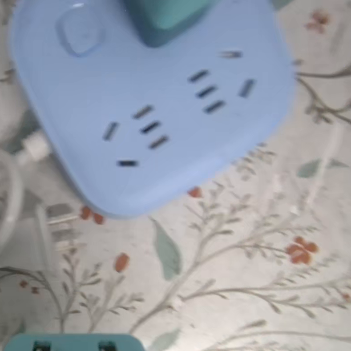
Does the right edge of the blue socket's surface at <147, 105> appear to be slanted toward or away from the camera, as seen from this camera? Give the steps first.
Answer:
Normal (right, down, forward): x=0.29, y=-0.17, z=-0.94
Result: Away
